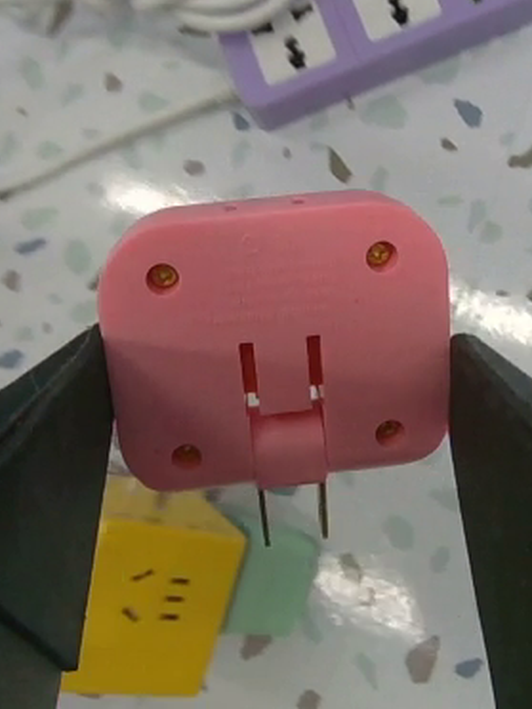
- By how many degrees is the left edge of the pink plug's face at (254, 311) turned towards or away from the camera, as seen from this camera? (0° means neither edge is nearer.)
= 1° towards.
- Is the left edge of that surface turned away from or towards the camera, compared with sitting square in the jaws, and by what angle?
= 3° towards.
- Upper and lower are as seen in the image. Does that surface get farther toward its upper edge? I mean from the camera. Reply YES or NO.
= NO
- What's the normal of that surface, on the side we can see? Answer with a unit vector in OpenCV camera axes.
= (0.03, 0.42, -0.91)
